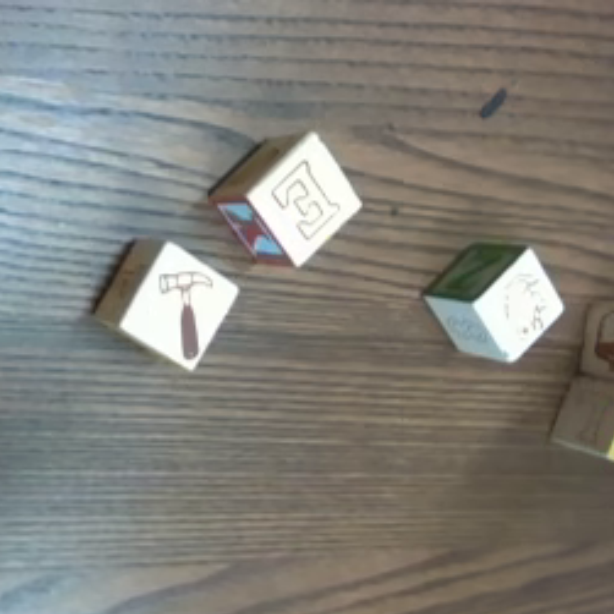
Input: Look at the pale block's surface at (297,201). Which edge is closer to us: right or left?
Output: left
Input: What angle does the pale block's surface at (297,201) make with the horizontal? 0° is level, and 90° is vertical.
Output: 2 deg
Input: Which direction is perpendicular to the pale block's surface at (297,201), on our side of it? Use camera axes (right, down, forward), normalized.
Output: [0.48, 0.13, -0.86]
